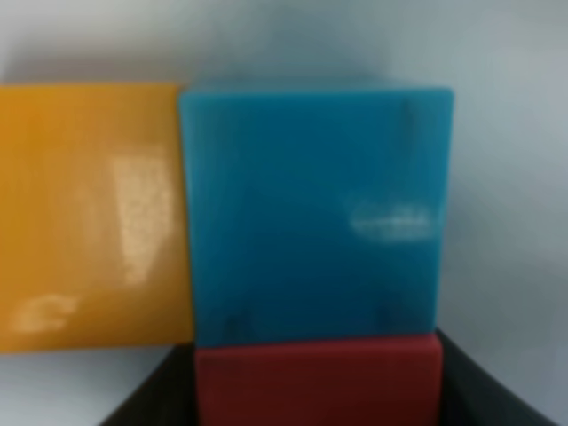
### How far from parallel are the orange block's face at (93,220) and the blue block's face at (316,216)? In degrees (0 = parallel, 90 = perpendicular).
3°

